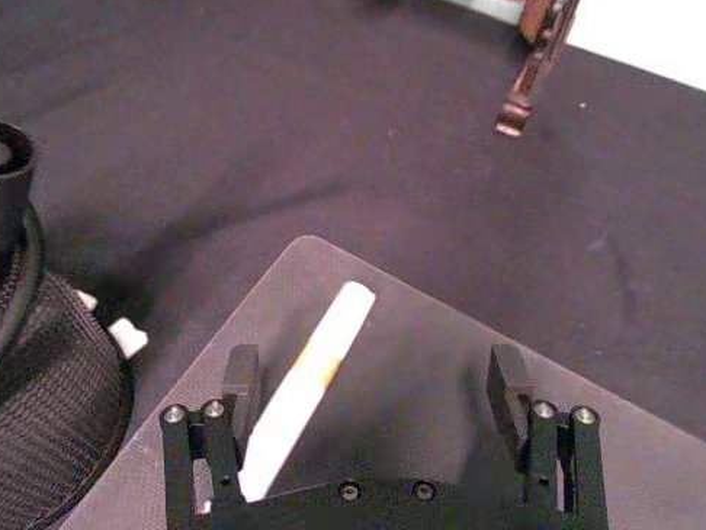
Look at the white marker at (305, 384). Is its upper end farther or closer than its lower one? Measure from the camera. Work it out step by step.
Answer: Ends: upper (363, 285); lower (240, 495)
Axis, lower to upper (right, down, forward): (0.46, -0.73, 0.51)
Result: Farther.
